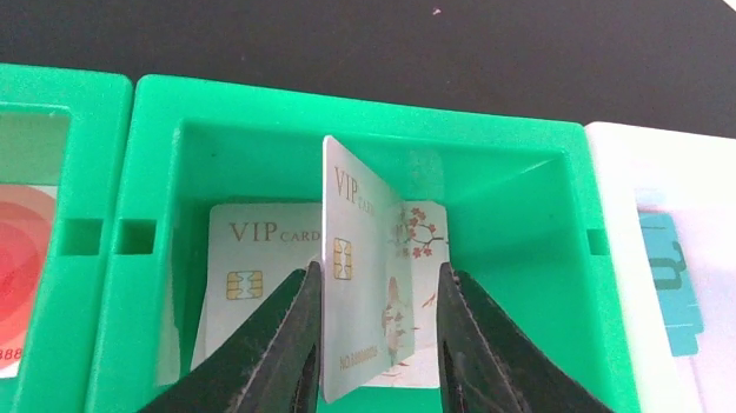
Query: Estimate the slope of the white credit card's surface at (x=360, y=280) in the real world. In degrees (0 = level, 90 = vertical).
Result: 57°
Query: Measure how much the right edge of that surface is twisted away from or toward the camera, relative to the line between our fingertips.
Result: 75° away from the camera
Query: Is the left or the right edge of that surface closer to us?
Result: the left edge
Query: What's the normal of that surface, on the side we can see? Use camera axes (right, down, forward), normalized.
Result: (0.96, -0.10, -0.27)
